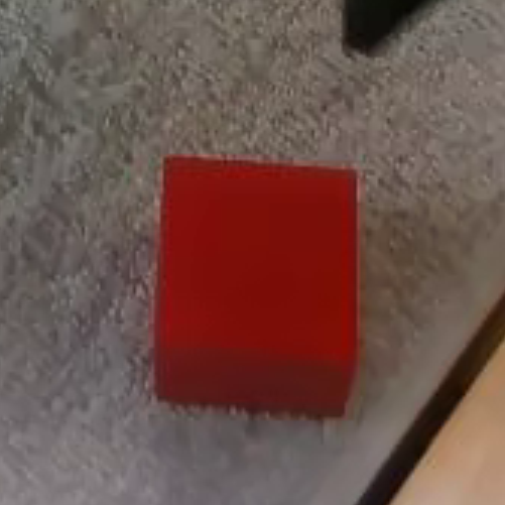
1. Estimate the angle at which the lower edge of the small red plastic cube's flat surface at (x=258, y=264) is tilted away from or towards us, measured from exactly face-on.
4° towards us
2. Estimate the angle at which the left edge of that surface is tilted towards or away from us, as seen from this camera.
3° away from us
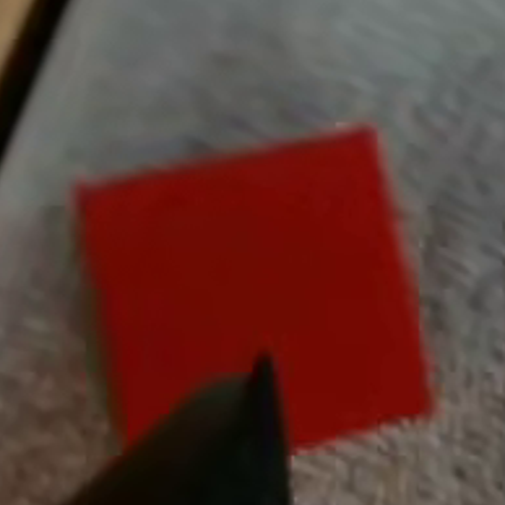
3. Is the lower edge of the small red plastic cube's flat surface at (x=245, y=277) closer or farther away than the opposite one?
closer
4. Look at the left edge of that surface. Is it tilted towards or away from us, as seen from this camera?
towards us
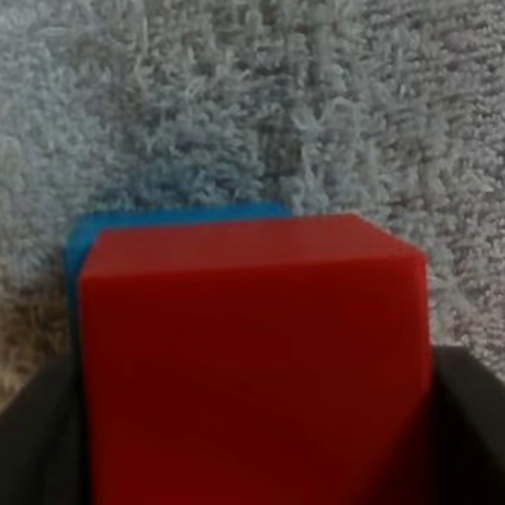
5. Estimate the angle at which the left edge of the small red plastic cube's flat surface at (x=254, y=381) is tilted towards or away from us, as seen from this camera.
7° towards us
